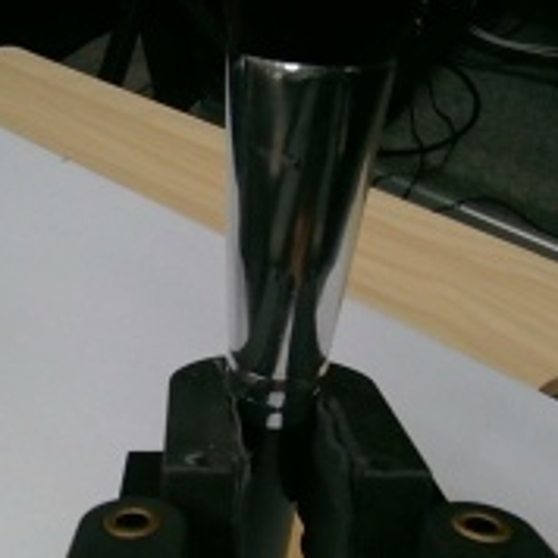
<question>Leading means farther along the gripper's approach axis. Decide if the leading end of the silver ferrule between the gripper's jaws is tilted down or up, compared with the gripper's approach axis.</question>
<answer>Down.</answer>
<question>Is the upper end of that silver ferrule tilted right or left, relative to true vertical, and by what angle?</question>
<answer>9 deg right.</answer>
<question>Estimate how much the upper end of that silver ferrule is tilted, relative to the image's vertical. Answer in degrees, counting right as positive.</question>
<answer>6</answer>
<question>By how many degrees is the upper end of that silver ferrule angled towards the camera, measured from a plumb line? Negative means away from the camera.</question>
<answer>-17</answer>
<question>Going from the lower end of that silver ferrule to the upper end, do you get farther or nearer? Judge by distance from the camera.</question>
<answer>Nearer.</answer>
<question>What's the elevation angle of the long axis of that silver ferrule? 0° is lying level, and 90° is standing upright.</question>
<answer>72 deg.</answer>
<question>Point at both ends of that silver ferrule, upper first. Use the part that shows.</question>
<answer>[311, 60] and [274, 427]</answer>
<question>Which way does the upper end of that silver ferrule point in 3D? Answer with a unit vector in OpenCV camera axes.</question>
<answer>x=0.07, y=-0.84, z=-0.54</answer>
